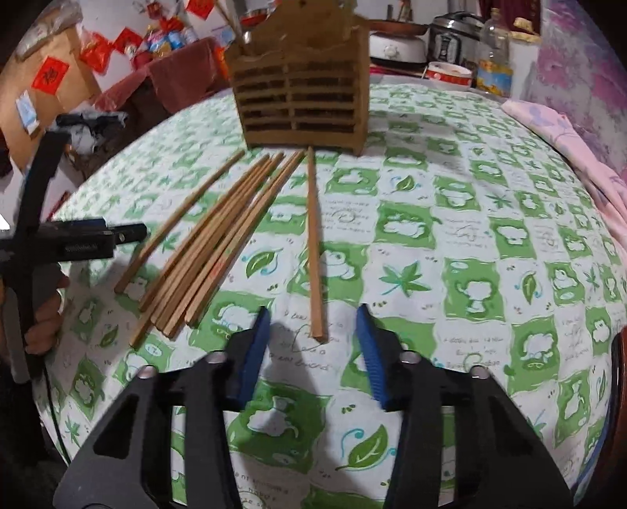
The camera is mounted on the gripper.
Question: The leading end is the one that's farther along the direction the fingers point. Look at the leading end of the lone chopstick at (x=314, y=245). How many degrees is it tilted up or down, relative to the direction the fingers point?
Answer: 35 degrees up

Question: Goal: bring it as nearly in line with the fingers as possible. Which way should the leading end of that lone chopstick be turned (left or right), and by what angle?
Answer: turn it 2 degrees right

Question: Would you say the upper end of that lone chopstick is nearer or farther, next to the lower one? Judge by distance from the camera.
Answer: farther

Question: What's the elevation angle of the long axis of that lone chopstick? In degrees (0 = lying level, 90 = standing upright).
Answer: 1 degree

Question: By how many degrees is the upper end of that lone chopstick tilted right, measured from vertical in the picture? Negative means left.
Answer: -2

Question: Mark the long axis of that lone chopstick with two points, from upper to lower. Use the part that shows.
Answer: (x=310, y=146) and (x=318, y=343)

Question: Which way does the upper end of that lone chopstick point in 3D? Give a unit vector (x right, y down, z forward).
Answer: x=-0.03, y=-0.78, z=0.63

